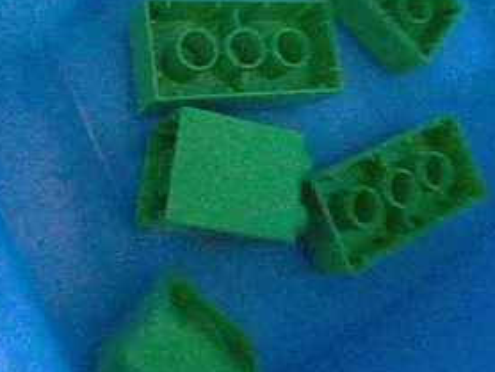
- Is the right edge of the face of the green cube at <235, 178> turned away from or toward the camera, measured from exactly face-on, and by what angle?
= 22 degrees away
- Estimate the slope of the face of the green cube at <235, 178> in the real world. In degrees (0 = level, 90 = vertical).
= 1 degree
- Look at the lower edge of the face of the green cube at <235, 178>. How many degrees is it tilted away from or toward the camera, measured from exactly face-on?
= 8 degrees toward
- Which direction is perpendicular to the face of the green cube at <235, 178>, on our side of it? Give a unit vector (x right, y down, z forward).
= x=0.38, y=-0.12, z=-0.92
